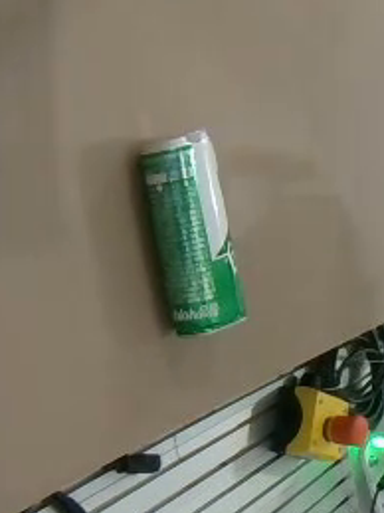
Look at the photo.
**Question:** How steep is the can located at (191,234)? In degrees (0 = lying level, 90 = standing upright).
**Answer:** 2°

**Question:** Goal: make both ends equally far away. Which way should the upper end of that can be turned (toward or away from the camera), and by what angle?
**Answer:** turn it away from the camera by 7°

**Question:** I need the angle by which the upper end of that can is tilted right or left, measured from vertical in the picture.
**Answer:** left by 11°

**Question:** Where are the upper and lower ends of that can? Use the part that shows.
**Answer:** (173,136) and (212,332)

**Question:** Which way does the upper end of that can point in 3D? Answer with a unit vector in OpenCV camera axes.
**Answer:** [-0.22, -0.96, -0.14]

